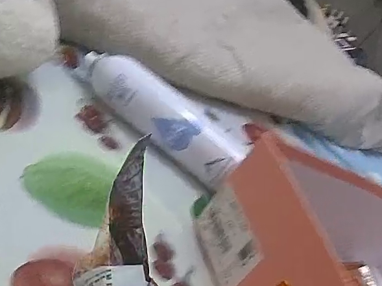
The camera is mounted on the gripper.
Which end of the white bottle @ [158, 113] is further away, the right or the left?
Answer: the left end
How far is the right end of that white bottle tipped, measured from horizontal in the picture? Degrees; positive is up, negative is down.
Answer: -39
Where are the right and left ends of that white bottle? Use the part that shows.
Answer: [230, 174] and [85, 55]
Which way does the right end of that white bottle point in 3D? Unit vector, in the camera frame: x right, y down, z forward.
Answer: x=0.76, y=0.64, z=-0.08
